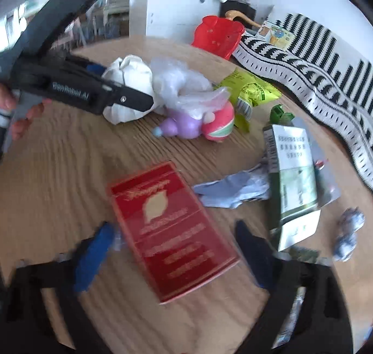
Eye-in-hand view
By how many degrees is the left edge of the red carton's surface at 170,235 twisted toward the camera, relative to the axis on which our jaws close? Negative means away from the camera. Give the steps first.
Normal (right, down, forward): x=0.07, y=-0.53, z=-0.85
Line between the fingertips: x=1.00, y=0.00, z=0.08
Result: 0

